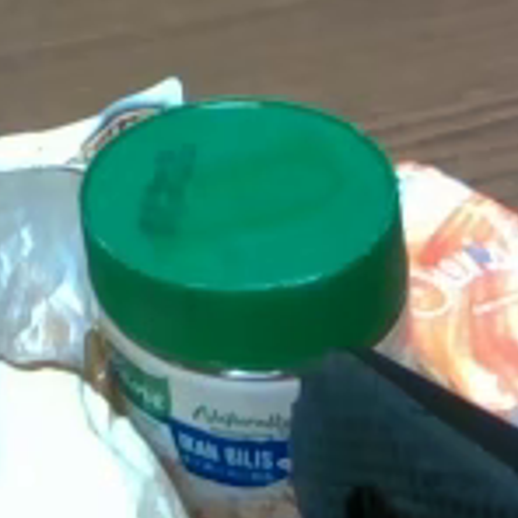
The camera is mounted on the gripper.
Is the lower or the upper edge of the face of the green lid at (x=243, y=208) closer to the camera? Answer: The lower edge.
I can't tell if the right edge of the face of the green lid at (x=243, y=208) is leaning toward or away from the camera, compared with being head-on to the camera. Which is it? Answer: Toward the camera.
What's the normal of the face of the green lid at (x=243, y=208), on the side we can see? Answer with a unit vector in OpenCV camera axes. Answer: [-0.08, -0.72, -0.69]
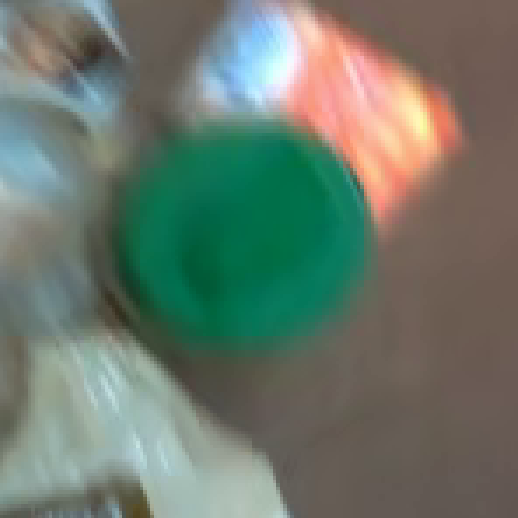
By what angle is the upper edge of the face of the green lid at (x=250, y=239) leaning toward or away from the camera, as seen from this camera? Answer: Away from the camera by 6 degrees.
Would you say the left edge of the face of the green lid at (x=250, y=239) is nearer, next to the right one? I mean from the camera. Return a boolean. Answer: True
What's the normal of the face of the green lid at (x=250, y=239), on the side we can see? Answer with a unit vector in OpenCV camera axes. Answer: [0.27, -0.08, -0.96]
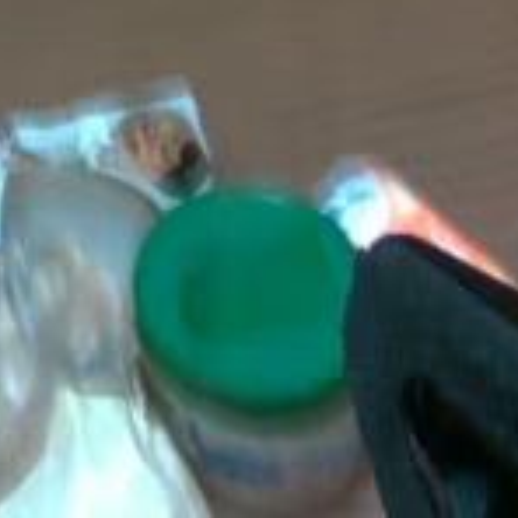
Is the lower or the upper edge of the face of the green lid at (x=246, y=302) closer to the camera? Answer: The lower edge.
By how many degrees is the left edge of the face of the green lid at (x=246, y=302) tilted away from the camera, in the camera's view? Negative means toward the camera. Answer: 2
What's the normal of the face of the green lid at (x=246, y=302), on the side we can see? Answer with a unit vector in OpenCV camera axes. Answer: [-0.02, -0.46, -0.89]
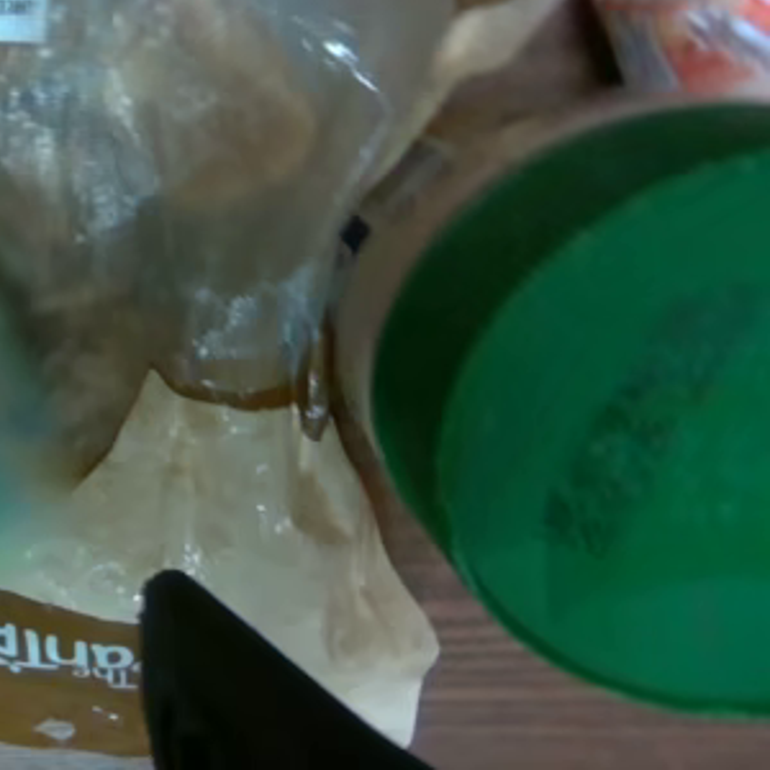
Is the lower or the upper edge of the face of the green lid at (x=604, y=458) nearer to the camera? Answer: The upper edge.
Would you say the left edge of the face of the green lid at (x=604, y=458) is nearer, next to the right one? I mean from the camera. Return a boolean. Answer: True
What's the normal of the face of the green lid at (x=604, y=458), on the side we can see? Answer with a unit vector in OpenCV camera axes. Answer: [0.24, 0.38, -0.89]
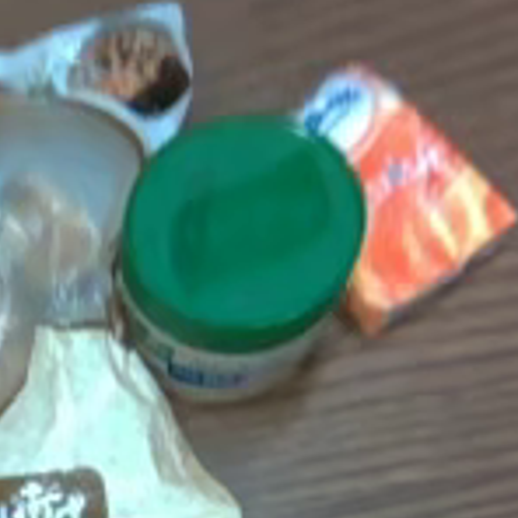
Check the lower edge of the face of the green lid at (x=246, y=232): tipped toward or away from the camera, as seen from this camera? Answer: Toward the camera.
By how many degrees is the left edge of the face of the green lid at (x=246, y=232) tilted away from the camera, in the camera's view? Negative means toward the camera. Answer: -6
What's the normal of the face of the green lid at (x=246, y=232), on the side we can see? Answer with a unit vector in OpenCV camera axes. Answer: [0.10, -0.34, -0.93]
